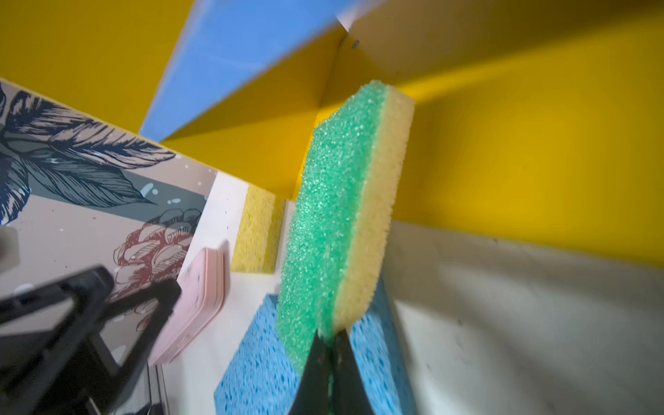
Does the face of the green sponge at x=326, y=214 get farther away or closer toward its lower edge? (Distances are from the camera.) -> Closer
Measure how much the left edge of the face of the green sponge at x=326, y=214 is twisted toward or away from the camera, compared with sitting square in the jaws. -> Away from the camera by 58°
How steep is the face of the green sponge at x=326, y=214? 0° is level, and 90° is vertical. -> 15°
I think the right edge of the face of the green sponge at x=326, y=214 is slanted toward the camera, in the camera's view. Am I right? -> Yes
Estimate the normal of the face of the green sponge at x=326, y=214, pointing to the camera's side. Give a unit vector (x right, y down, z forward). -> [-0.84, -0.19, -0.50]
